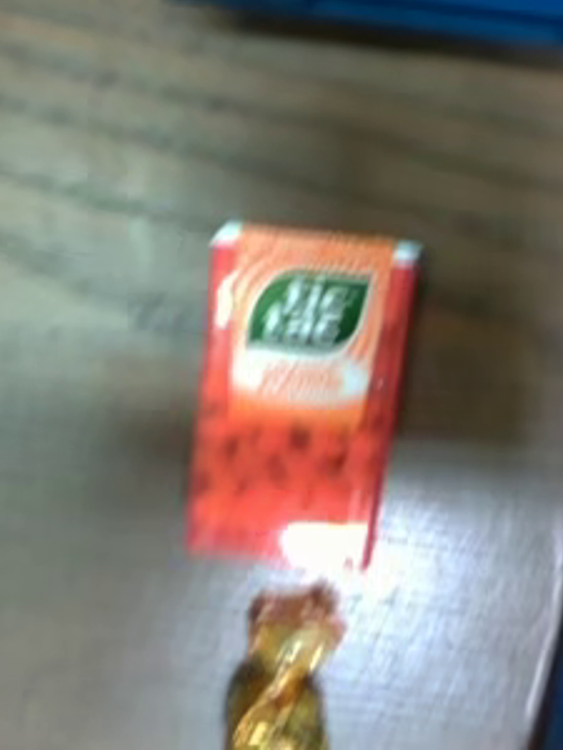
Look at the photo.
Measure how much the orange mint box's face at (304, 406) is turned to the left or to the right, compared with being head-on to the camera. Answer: 0°
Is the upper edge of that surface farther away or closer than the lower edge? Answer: closer
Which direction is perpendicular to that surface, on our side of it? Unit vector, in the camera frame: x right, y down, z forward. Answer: [-0.02, 0.26, -0.97]
